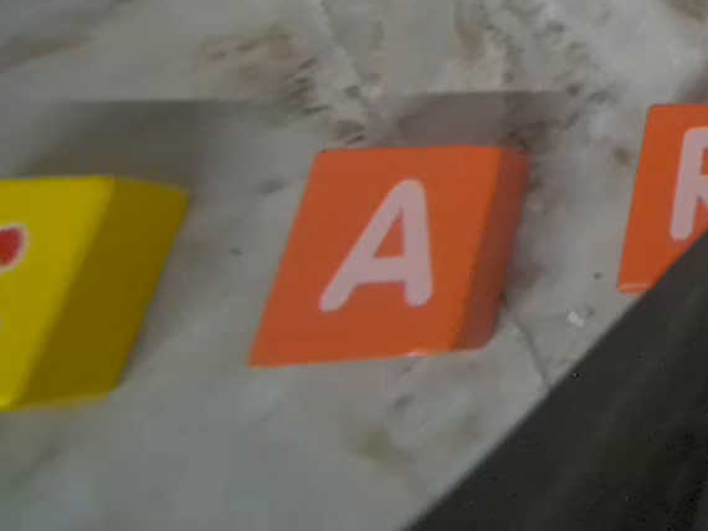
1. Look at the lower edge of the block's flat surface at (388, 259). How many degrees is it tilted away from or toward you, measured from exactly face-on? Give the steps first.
Normal (right, down, forward): (-0.40, -0.09, -0.91)
Result: Toward by 5°
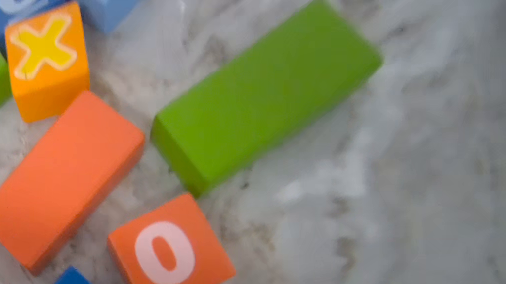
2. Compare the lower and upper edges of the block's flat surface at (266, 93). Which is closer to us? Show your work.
Normal (right, down, forward): (0.32, -0.45, -0.83)
Result: Lower
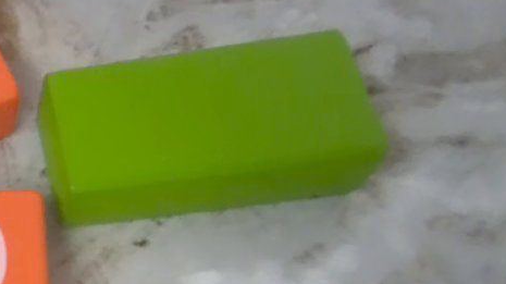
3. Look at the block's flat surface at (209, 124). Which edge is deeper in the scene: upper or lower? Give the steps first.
Normal (right, down, forward): (0.32, -0.54, -0.78)
Result: Upper
